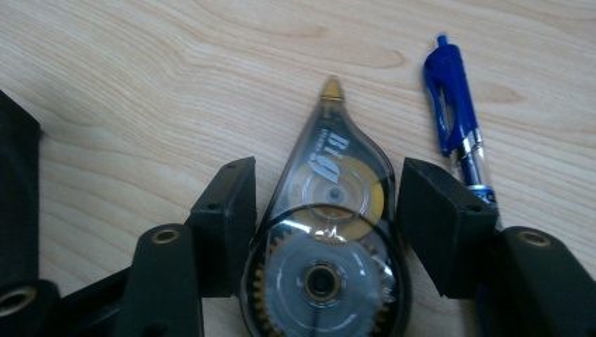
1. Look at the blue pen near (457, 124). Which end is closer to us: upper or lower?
The lower end.
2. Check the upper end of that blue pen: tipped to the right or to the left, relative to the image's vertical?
To the left.
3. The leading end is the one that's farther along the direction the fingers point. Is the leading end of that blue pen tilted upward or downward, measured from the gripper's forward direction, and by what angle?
47° upward.
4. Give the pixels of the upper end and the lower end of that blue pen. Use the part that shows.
(432, 38) and (481, 210)
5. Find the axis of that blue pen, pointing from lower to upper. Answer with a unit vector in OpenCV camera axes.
(-0.01, -0.90, 0.43)
